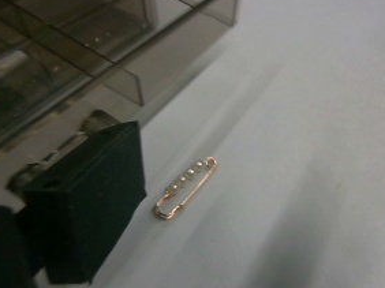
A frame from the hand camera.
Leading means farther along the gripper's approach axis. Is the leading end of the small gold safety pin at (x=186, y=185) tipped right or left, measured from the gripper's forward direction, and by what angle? Right by 39°.
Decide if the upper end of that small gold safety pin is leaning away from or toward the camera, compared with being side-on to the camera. Away.
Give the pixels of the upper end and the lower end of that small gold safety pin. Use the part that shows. (x=213, y=157) and (x=157, y=215)
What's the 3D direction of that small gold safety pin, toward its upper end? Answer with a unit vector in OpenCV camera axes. [0.66, -0.64, 0.40]
